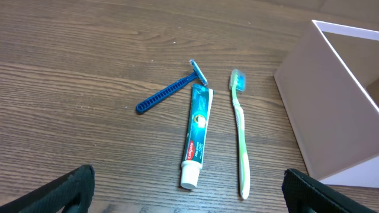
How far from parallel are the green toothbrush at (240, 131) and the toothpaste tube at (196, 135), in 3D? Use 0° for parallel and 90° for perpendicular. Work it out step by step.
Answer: Ends: upper (234, 68); lower (247, 199)
Axis, lower to upper (right, down, forward): [0.08, -0.78, 0.62]
Other ends: upper (202, 85); lower (188, 189)
Other axis, lower to upper: [0.14, -0.74, 0.66]
Result: 5°.
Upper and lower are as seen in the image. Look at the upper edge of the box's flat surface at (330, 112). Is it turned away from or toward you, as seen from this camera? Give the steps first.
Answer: Normal (right, down, forward): [-0.99, -0.13, -0.11]
Result: Away from me.
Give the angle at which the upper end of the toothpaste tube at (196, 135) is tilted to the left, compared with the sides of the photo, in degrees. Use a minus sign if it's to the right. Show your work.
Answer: Ends: upper (202, 85); lower (188, 189)
Result: -8
